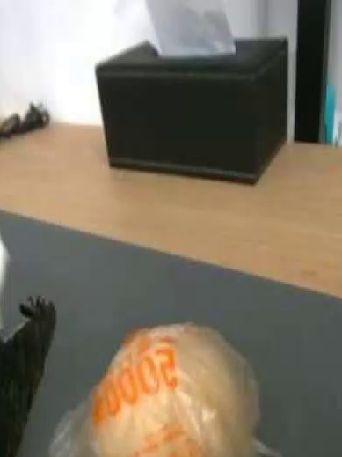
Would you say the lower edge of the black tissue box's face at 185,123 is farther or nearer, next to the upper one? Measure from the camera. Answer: farther
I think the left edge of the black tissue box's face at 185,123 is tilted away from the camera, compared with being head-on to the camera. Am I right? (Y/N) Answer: Y
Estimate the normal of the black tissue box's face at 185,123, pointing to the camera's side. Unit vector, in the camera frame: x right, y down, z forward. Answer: [-0.46, 0.43, -0.78]
